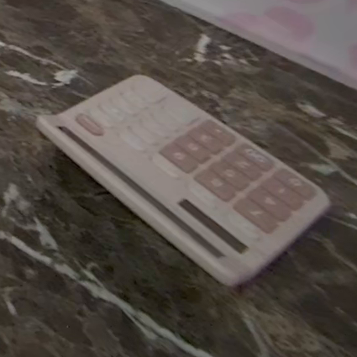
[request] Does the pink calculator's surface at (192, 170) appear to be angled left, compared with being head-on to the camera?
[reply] no
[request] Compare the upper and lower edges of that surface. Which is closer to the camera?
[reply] lower
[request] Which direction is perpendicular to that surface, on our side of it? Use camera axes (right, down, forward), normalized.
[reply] [0.40, -0.69, -0.60]
